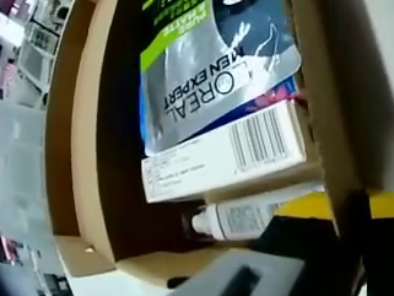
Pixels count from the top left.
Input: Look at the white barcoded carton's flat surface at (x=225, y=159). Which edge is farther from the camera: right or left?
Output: The left edge
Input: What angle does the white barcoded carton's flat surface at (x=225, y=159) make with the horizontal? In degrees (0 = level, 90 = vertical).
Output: 2°
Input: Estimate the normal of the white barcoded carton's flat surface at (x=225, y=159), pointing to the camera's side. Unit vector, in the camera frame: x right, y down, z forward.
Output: (-0.70, -0.05, -0.71)
